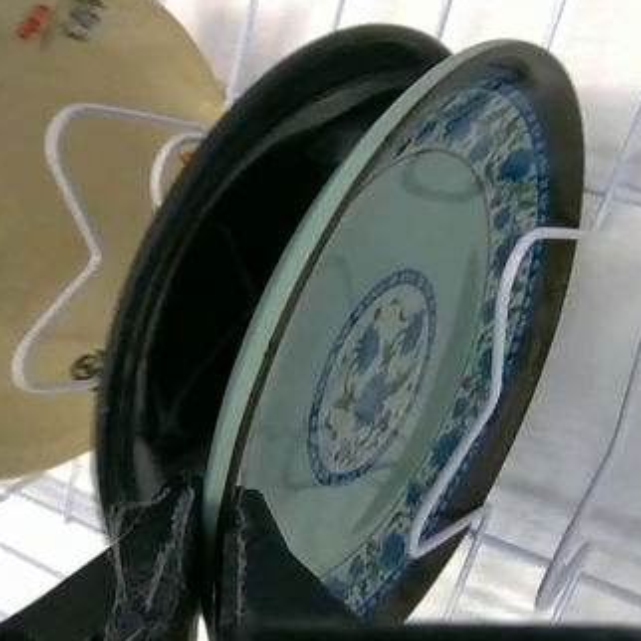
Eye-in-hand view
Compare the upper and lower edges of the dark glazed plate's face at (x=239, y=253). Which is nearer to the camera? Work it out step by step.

Normal (right, down, forward): [0.69, 0.25, -0.67]
Result: The upper edge.

